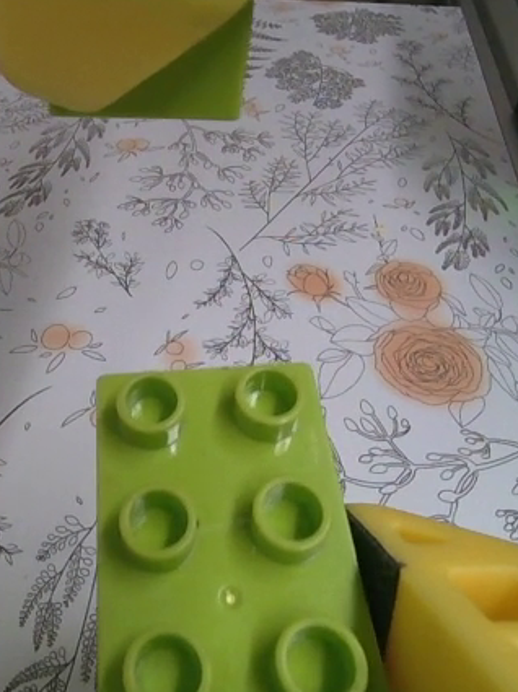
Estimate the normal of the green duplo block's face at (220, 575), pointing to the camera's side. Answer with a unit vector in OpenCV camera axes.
x=0.12, y=-0.57, z=-0.81

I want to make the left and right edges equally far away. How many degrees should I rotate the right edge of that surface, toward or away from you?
turn it toward me by 4°

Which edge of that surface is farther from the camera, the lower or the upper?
the upper edge

